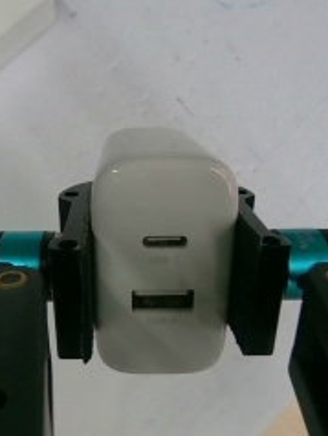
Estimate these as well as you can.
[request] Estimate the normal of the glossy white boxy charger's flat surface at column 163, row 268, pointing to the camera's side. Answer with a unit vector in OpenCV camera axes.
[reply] [0.13, 0.28, -0.95]
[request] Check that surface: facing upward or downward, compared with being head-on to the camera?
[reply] Downward.
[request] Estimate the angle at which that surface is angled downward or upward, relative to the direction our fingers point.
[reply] 2° upward.
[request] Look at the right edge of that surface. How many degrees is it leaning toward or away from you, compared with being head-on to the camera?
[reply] 8° away from me.
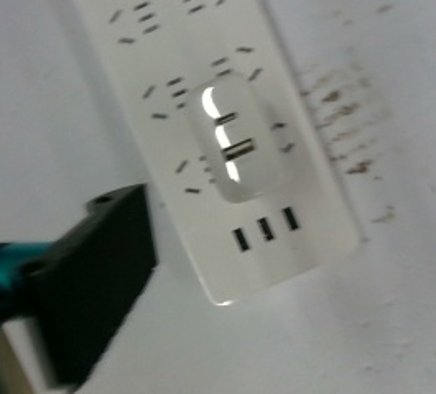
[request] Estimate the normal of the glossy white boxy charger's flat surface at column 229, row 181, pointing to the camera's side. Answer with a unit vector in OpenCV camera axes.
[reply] [-0.18, 0.04, -0.98]
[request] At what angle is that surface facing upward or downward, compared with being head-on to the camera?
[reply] 0°.
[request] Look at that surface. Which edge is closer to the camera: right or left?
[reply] The right edge.
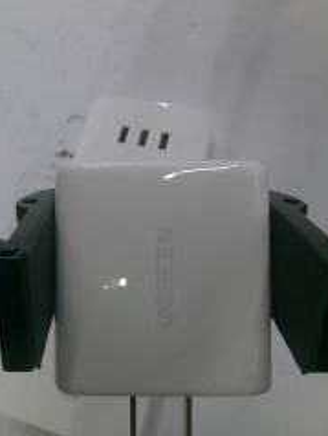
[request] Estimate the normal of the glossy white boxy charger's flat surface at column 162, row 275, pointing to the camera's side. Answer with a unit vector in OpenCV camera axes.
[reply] [0.07, -0.08, -0.99]
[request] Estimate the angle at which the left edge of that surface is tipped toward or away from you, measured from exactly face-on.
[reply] 4° toward me.
